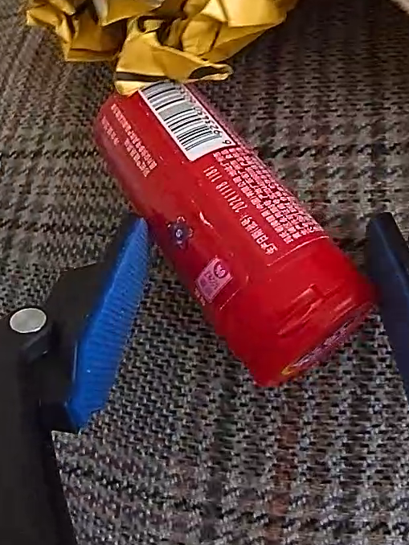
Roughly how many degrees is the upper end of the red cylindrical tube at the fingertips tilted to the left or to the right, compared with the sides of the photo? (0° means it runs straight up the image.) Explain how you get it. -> Ends: upper (124,86); lower (335,349)
Result: 39 degrees to the left
